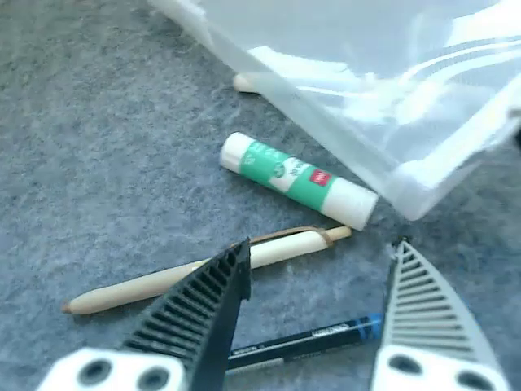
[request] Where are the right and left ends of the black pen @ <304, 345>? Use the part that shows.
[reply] <383, 324> and <225, 365>
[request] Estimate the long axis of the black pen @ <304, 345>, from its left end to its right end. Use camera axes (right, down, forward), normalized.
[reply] [0.97, -0.25, -0.01]
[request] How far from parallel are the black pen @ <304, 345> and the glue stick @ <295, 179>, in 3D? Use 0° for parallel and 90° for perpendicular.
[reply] 44°
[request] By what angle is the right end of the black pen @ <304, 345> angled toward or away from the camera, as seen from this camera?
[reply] 0°
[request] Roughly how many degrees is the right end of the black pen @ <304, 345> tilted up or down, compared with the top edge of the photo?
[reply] 14° up
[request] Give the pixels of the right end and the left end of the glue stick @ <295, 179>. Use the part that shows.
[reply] <369, 216> and <224, 143>
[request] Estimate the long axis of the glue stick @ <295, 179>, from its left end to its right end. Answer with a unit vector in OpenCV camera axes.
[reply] [0.86, 0.45, -0.25]
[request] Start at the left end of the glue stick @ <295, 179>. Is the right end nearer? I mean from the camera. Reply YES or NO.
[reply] YES
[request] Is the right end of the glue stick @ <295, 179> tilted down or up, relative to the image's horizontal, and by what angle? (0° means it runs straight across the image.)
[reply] 27° down
